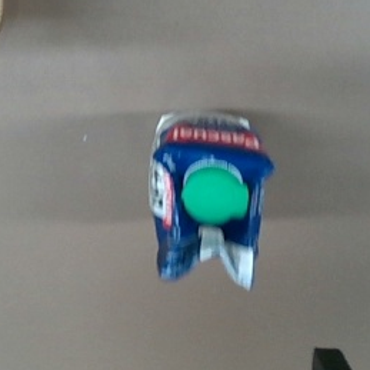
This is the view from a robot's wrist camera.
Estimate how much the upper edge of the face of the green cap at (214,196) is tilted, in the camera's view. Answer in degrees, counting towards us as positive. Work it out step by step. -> Normal (right, down, forward): x=0.00, y=0.25, z=-0.97
Result: 15
